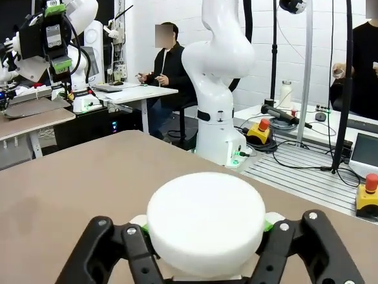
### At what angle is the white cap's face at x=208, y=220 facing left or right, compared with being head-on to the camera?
5° left

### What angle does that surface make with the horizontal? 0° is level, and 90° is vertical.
9°

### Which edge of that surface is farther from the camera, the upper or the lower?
the upper edge

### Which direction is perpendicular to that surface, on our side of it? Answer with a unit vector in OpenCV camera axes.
x=-0.10, y=-0.86, z=-0.51

